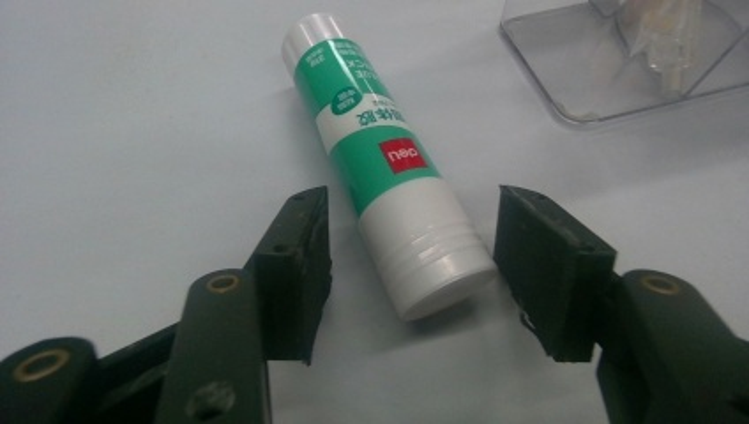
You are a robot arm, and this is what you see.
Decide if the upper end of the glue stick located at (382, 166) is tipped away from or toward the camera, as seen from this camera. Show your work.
Ends: upper (305, 18); lower (453, 303)
Axis, lower to upper (right, down, forward): x=-0.39, y=-0.82, z=0.42
Result: Away

